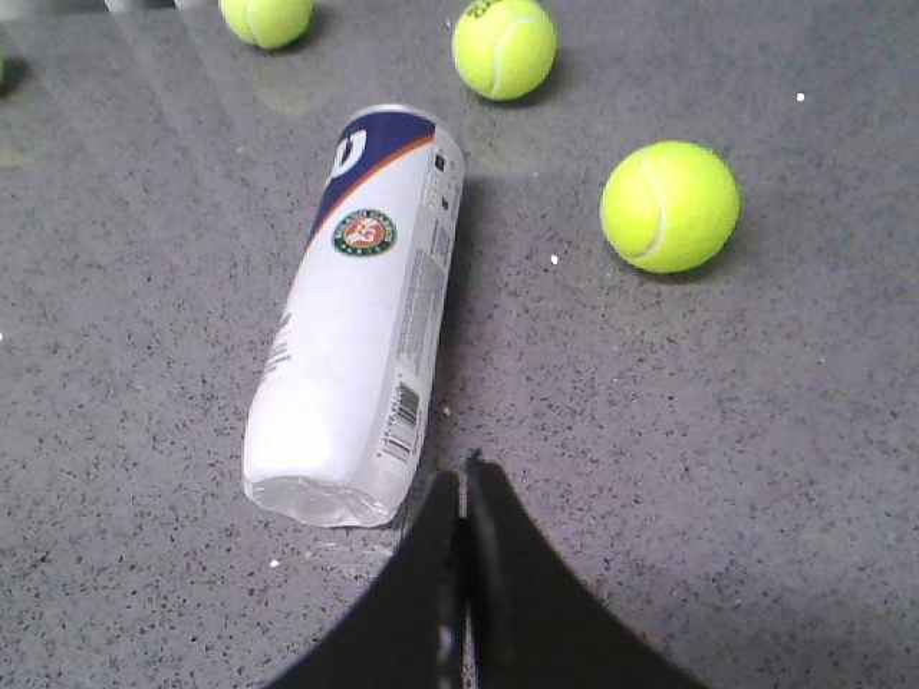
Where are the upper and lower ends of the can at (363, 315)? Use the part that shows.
(416, 109) and (308, 524)
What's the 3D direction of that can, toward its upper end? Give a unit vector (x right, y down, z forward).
[0.14, -0.84, 0.52]
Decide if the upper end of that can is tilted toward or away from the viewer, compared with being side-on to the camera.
Away from the viewer.
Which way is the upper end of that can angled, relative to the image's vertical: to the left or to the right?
To the right.
